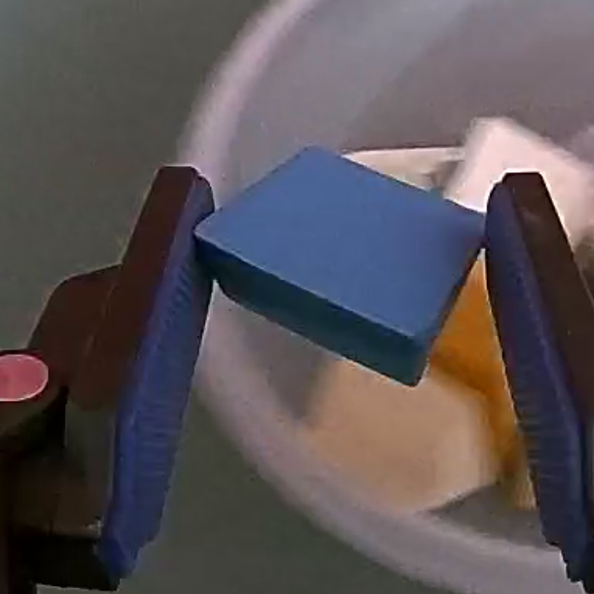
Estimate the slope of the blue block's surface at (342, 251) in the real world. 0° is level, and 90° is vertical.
27 degrees
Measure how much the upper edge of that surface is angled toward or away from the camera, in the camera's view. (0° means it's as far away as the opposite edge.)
away from the camera by 49 degrees
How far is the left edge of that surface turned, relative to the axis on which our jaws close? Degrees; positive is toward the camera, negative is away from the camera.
10
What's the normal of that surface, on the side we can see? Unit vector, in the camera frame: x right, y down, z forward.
x=0.15, y=-0.71, z=-0.69
